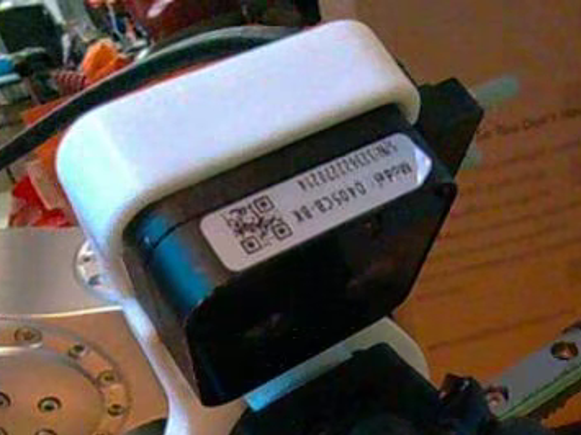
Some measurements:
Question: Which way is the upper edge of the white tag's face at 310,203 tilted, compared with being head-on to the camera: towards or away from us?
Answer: Away

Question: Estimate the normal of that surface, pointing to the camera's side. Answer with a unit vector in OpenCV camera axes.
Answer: (0.09, -0.54, -0.84)

